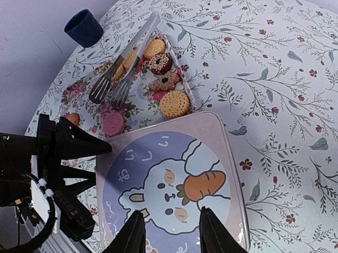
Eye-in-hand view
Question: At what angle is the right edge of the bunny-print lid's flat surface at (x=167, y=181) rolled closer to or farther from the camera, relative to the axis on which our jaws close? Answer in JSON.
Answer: {"direction": "closer", "degrees": 18}

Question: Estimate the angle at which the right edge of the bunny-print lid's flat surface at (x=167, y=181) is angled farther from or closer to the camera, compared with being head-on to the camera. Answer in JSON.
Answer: {"direction": "closer", "degrees": 20}

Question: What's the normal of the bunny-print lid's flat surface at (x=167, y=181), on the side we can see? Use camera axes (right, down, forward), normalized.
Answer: [-0.33, -0.34, -0.88]

